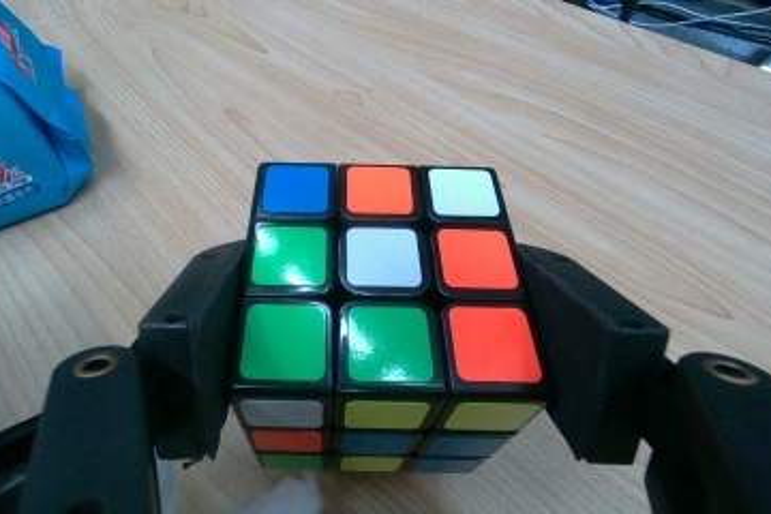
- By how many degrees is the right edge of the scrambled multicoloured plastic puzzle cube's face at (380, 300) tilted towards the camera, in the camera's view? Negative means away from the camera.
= -6
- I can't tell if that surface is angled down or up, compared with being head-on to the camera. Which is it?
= Up
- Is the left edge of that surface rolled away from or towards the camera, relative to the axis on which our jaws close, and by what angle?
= 0°
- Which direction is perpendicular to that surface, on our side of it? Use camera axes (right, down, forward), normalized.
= x=0.10, y=-0.58, z=-0.81
